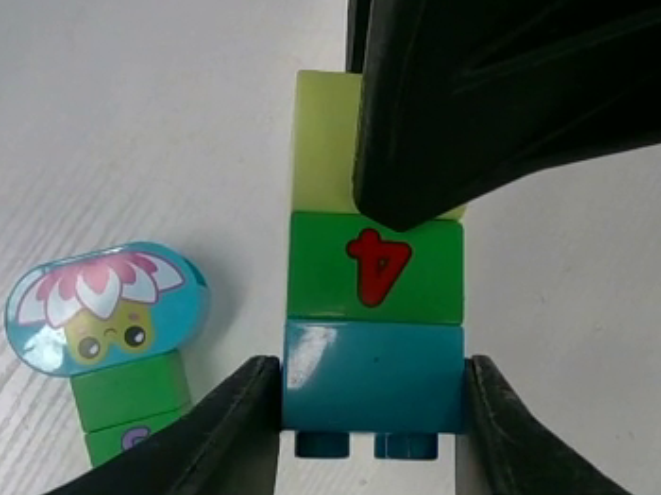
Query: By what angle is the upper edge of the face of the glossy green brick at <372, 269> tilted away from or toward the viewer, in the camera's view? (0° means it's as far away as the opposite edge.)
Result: away by 11 degrees
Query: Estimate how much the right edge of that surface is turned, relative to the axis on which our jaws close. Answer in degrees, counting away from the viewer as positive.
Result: 6
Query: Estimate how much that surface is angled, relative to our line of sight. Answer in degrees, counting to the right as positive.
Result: 5
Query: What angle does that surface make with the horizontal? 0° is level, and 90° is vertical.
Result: 6 degrees
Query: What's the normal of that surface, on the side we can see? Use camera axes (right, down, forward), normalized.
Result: x=0.03, y=-0.21, z=-0.98
